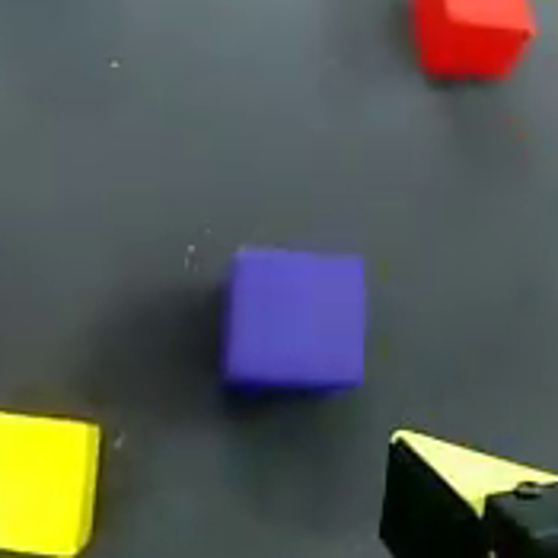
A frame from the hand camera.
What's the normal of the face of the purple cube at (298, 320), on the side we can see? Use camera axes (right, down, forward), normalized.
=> x=0.17, y=-0.26, z=-0.95
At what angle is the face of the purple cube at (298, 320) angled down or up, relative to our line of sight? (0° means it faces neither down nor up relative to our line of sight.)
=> 12° up
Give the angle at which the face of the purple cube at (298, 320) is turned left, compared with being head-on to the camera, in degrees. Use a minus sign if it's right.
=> -11
